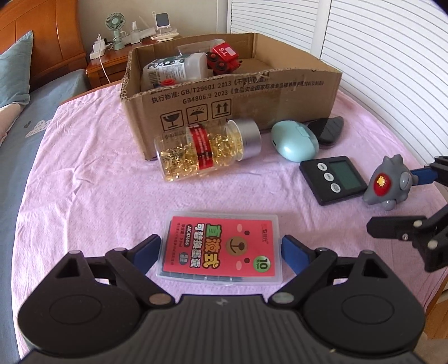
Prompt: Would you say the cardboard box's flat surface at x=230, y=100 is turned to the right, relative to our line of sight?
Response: yes

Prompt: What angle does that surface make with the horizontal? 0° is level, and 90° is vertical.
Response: 89°

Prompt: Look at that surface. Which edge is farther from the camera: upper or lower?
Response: the lower edge

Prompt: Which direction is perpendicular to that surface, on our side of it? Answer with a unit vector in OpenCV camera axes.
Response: [0.36, 0.72, -0.59]

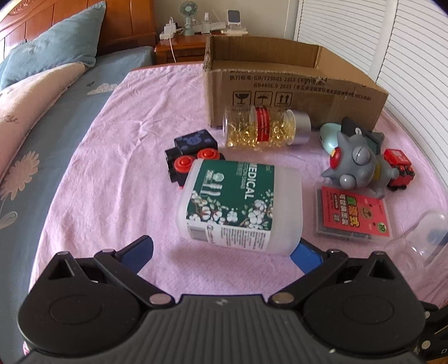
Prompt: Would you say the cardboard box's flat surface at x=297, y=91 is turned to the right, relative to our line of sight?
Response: yes

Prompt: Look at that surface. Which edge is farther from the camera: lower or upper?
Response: the lower edge

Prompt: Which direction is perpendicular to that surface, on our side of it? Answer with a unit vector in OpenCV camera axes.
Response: [0.07, 0.77, -0.64]

